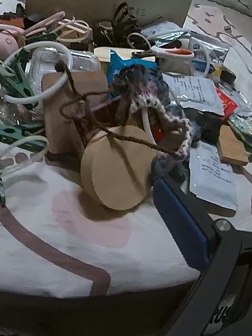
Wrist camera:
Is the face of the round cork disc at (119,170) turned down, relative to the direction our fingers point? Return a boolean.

false

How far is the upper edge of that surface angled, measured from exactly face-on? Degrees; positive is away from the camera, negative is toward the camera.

-8

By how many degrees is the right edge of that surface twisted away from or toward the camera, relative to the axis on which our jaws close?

away by 17°

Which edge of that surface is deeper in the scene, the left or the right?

right

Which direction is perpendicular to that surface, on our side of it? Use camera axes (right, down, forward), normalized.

(0.57, 0.11, -0.81)

